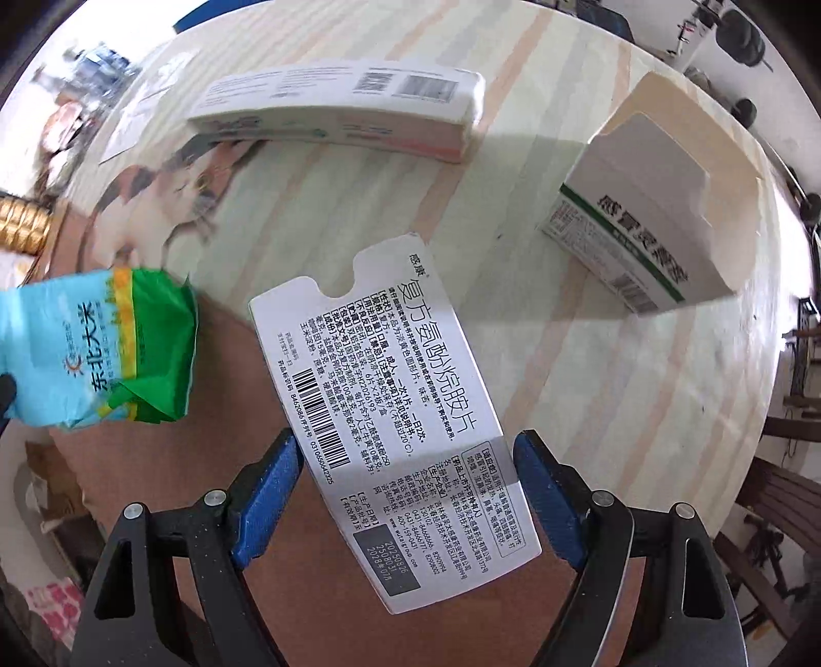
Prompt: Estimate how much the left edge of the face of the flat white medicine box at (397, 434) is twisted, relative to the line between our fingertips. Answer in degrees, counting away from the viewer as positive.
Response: -2

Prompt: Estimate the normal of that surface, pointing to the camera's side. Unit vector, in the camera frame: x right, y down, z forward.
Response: (0.04, -0.12, -0.99)

